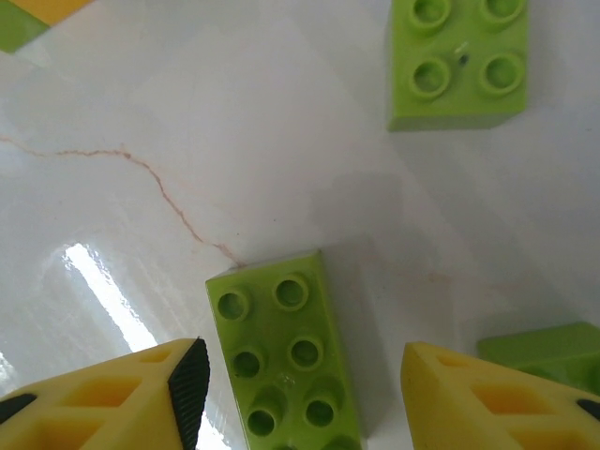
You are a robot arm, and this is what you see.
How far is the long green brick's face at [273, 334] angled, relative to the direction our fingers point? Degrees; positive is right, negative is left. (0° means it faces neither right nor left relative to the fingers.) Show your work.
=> Normal (right, down, forward): (-0.13, 0.01, -0.99)
Fingers: (0.01, -0.45, 0.89)
Result: -8
